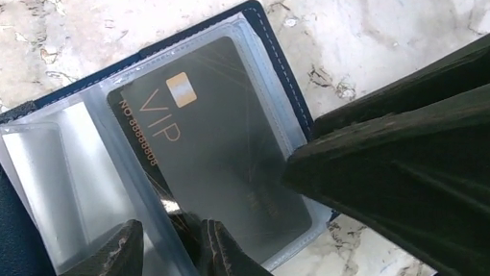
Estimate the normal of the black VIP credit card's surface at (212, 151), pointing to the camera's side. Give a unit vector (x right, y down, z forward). (0.46, -0.08, -0.88)
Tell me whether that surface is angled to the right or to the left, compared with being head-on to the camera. right
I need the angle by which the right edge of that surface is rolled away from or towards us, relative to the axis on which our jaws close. 20° away
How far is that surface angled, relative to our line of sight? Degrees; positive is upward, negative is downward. 3
